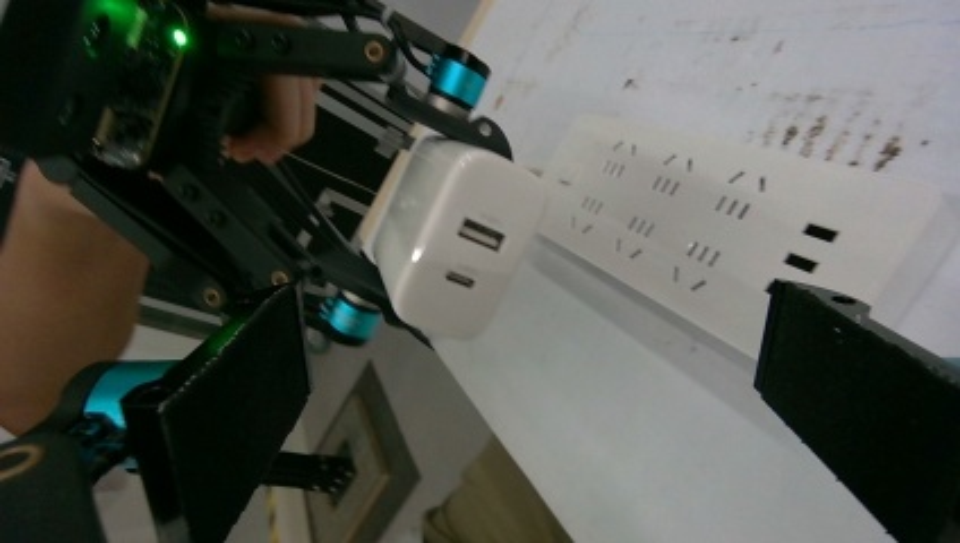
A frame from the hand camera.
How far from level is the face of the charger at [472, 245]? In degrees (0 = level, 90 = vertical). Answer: 79°.
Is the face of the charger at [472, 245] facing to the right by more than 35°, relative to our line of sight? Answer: No.
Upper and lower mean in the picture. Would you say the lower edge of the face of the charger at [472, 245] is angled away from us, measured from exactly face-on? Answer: Yes.
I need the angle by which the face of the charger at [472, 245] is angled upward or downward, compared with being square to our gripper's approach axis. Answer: Down by 3°.
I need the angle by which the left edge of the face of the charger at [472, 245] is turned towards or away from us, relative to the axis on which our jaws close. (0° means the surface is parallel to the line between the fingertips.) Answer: Towards by 15°.
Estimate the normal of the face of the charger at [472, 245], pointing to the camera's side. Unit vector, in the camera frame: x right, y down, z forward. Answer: (0.26, 0.35, -0.90)
